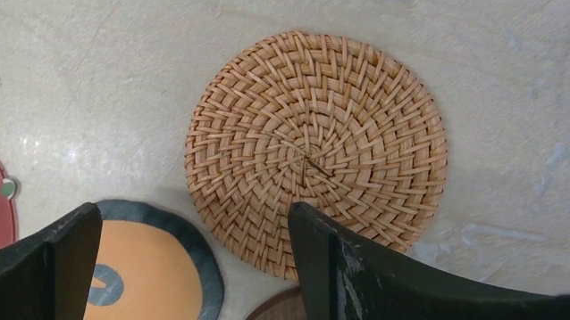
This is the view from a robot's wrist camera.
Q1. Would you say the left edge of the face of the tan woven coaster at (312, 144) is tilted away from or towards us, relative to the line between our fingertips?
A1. away

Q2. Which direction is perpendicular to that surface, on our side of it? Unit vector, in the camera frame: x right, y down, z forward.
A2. (-0.03, 0.03, -1.00)

